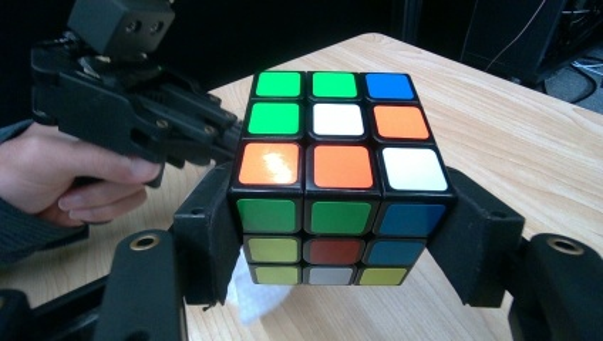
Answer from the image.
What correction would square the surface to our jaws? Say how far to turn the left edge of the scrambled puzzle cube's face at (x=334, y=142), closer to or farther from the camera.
Turn it closer to the camera by 1°

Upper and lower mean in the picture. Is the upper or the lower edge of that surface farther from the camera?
Upper

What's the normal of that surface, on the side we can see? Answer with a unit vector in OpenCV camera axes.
[-0.01, -0.64, -0.77]

